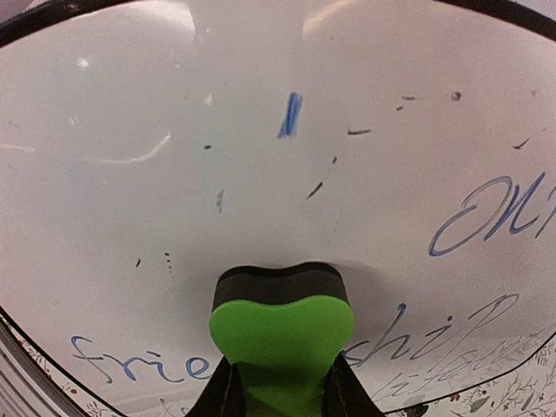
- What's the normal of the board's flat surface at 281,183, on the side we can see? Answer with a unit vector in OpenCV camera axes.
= x=0.05, y=0.59, z=-0.81
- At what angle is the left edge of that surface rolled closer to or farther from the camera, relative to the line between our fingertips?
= 3° closer to the camera
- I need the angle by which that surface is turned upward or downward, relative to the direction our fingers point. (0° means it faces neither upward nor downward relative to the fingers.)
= 11° downward
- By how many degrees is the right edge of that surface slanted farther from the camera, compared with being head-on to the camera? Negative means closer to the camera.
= 4
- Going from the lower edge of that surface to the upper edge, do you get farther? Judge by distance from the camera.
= No
